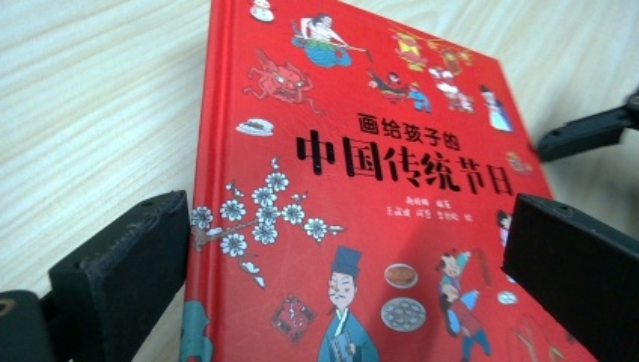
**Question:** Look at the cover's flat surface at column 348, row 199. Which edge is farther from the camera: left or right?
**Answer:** right

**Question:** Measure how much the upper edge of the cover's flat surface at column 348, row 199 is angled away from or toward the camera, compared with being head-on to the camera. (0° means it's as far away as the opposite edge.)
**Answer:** 24 deg away

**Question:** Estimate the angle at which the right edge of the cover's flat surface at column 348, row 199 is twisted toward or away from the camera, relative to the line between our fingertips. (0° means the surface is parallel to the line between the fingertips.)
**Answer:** 21 deg away

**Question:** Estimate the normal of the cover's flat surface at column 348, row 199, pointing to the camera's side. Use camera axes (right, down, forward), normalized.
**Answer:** x=0.36, y=-0.41, z=-0.84

